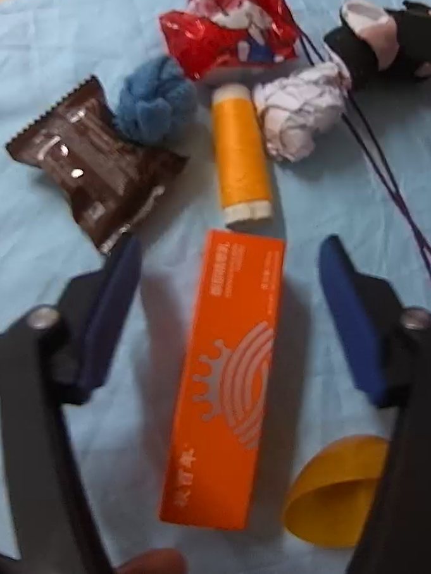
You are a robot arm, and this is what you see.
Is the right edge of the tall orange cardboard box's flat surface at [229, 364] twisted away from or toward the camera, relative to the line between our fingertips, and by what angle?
5° away from the camera
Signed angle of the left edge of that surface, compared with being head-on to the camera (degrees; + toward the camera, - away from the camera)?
6
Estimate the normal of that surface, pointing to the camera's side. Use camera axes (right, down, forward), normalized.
x=0.08, y=-0.22, z=-0.97
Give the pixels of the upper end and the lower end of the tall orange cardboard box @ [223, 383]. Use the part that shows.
[248, 234] and [194, 526]
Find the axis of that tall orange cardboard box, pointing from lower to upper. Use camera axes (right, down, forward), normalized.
x=0.18, y=-0.96, z=0.23
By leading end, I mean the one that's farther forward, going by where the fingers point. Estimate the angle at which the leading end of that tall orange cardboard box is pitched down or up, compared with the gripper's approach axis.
41° up
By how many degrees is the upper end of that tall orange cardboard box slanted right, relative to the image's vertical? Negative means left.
10
